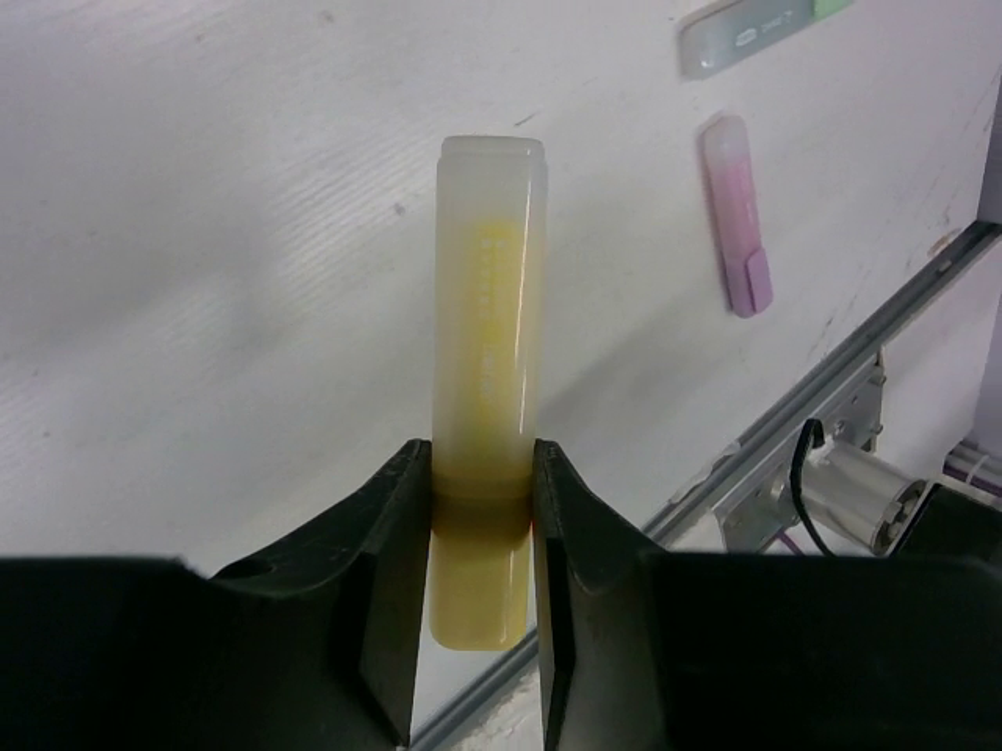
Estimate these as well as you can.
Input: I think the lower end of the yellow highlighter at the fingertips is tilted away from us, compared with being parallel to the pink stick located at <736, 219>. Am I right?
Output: No
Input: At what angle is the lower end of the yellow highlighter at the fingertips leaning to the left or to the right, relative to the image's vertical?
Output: 2 deg to the left
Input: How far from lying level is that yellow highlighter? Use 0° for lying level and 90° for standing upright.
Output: 12 deg
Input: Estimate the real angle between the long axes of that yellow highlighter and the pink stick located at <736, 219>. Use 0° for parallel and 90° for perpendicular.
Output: 34 deg
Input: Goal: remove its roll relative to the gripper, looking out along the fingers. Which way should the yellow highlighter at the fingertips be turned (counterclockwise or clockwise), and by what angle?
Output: Turn it 4 deg counterclockwise
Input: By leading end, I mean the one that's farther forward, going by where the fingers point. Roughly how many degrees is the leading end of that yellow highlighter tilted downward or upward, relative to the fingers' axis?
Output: 51 deg upward
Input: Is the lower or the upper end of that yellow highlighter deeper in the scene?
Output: The lower end
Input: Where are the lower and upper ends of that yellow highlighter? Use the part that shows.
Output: <475, 650> and <496, 136>
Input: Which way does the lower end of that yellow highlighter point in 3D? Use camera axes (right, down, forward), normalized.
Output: x=-0.04, y=0.98, z=0.19
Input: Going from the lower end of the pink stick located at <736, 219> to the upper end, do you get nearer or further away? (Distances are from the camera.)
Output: Nearer
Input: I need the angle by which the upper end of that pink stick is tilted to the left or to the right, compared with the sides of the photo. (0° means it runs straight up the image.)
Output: 9 deg to the left
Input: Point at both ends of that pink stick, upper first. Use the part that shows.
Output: <719, 116> and <751, 317>
